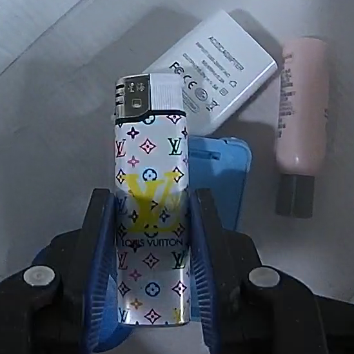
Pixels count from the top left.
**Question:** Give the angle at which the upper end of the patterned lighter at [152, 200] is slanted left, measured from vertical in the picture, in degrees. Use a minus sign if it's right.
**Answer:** 1

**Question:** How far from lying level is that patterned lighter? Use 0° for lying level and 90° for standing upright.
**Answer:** 4 degrees

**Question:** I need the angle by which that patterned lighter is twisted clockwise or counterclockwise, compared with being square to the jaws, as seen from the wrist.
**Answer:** 2 degrees counterclockwise

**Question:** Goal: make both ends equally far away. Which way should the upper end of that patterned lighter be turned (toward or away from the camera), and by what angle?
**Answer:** 0 degrees

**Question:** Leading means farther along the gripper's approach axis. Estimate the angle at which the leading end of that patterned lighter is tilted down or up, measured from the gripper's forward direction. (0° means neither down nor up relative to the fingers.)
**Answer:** 61 degrees up

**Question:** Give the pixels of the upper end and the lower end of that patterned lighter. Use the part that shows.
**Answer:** [149, 73] and [155, 326]

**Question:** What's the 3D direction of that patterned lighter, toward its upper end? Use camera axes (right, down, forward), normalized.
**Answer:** (-0.03, -1.00, 0.05)

